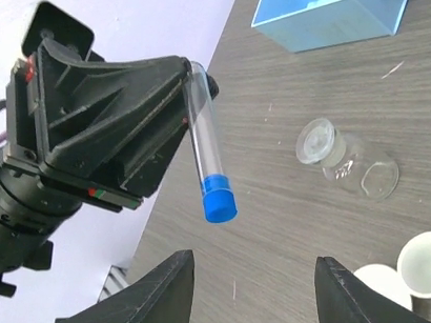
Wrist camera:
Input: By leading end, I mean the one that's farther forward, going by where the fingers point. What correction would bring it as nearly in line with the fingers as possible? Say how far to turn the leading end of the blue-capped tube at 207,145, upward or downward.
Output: Turn it down by 12°.
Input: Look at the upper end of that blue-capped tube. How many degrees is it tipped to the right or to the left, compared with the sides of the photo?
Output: Left by 10°.
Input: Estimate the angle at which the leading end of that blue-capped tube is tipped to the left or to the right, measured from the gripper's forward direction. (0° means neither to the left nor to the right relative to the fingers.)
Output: Left by 12°.
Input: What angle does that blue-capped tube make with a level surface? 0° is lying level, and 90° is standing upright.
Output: 8°.
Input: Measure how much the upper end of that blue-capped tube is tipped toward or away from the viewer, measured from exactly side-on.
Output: Away by 40°.
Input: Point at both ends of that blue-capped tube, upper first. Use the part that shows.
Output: 192,62 and 221,222
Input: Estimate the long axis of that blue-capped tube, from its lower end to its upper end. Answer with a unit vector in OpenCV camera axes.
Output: (-0.15, -0.79, 0.59)
